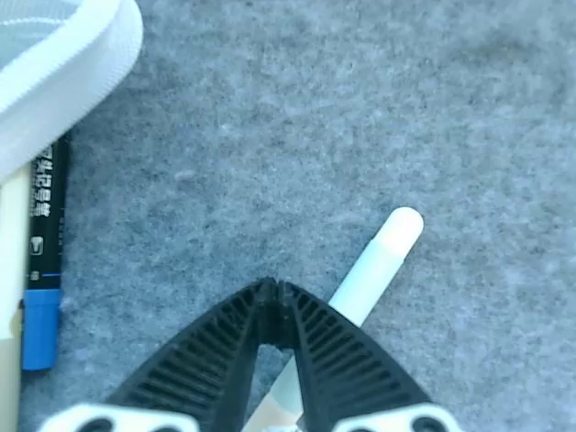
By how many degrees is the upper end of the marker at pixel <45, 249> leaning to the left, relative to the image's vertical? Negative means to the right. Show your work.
Ends: upper <52, 134>; lower <38, 370>
Result: -3
